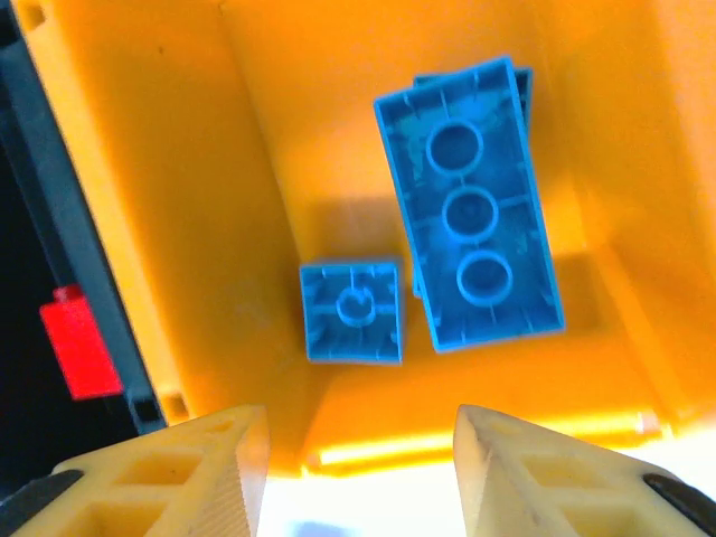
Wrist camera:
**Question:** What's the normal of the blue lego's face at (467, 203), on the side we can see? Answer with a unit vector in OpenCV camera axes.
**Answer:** (-0.21, 0.19, -0.96)

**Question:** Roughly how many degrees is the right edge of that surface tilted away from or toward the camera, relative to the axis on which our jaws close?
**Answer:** toward the camera by 12 degrees

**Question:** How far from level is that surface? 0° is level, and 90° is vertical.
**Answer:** 4 degrees

